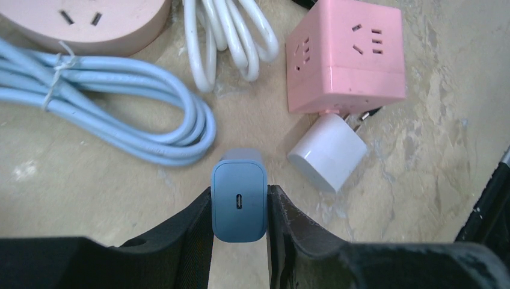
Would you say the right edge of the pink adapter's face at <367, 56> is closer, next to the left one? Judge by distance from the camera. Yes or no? no
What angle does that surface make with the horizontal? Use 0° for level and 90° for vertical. 2 deg
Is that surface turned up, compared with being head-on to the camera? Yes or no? yes
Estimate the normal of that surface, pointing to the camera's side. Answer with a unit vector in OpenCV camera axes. (0.25, -0.07, -0.97)
